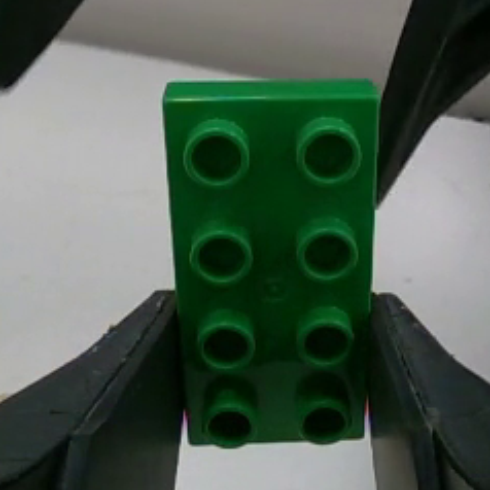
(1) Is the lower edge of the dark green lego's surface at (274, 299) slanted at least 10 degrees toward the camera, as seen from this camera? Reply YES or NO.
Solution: NO
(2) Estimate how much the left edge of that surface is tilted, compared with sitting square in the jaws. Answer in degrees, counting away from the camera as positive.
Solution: -3
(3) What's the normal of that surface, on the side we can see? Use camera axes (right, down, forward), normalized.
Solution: (-0.01, 0.44, -0.90)
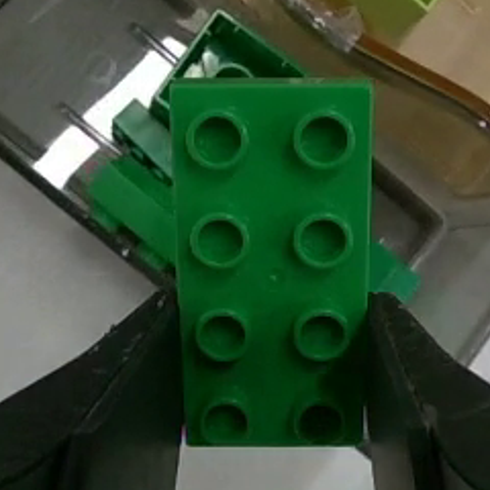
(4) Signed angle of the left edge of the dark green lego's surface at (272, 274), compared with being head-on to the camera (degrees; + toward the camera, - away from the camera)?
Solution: 0
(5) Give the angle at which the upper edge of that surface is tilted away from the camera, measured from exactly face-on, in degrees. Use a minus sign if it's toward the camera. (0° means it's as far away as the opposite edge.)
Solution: -17
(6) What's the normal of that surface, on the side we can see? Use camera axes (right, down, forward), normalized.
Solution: (-0.03, 0.26, -0.97)
